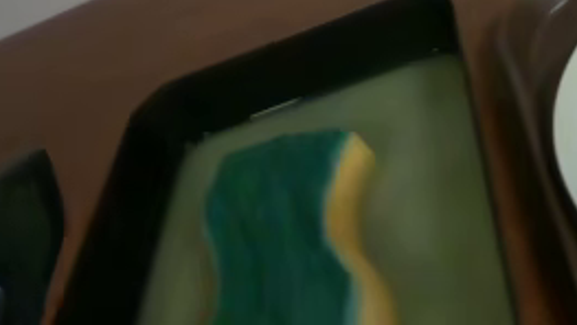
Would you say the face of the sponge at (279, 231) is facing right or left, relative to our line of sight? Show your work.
Normal (right, down, forward): (-0.44, -0.64, -0.63)
Result: Left.
